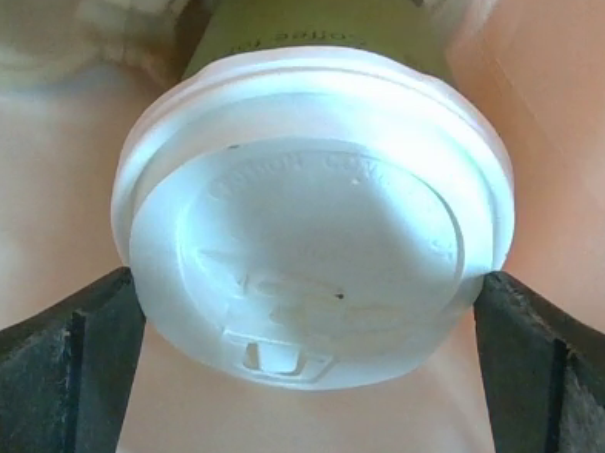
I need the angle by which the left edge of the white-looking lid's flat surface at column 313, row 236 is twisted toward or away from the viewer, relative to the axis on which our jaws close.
1 deg away
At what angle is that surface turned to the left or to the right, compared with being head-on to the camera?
2 deg left
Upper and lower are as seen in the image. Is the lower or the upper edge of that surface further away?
lower
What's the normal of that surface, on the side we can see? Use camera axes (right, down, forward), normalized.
x=-0.04, y=0.62, z=-0.79
